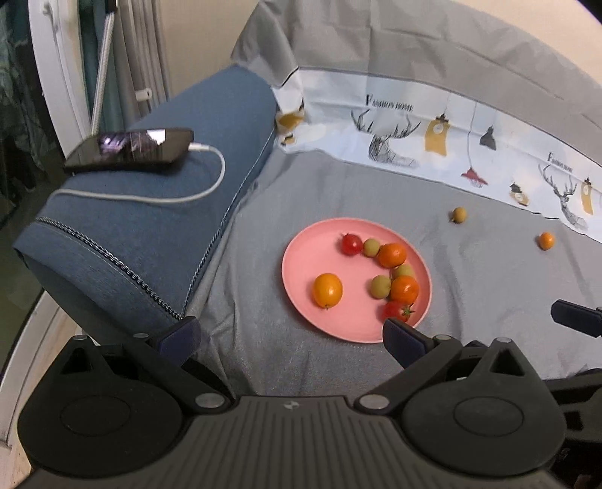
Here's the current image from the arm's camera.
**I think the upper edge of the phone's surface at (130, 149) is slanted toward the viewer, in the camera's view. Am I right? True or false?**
false

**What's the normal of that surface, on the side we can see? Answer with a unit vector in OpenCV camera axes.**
(0.16, -0.64, -0.75)

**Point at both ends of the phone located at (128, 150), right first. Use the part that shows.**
(194, 144) and (63, 160)

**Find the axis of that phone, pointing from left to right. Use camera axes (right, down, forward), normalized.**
(0.97, -0.03, 0.23)

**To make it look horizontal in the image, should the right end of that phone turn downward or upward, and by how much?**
turn it 7° downward

